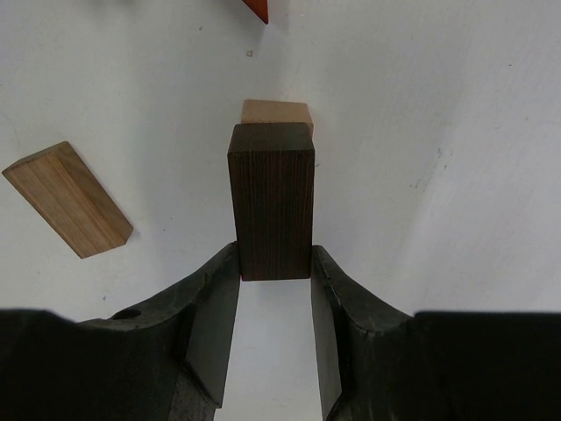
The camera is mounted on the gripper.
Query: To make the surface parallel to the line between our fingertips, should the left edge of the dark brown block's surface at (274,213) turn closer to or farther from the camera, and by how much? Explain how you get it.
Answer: Normal (right, down, forward): (0.02, 0.53, -0.85)
Line between the fingertips: (1.00, 0.00, -0.03)
Result: turn it farther from the camera by 3°
